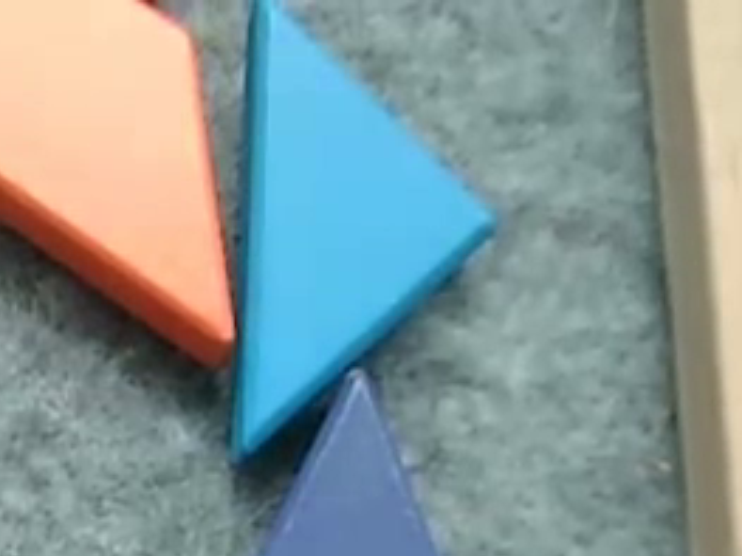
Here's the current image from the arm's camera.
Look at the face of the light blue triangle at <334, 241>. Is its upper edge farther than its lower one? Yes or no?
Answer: yes
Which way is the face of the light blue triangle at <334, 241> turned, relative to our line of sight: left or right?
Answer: right
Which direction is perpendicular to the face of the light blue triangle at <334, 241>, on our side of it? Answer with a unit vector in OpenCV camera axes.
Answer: [0.20, -0.36, -0.91]
